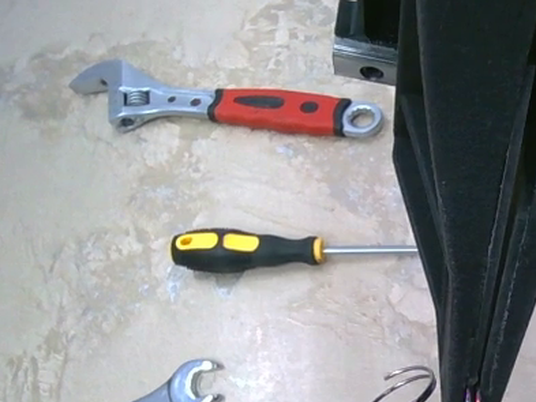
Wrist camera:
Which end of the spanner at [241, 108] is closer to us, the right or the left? The right end
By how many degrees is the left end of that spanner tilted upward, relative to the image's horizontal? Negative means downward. 6
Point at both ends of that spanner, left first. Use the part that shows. [70, 91] and [382, 121]
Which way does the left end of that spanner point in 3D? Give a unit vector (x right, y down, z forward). x=-0.87, y=-0.07, z=0.48
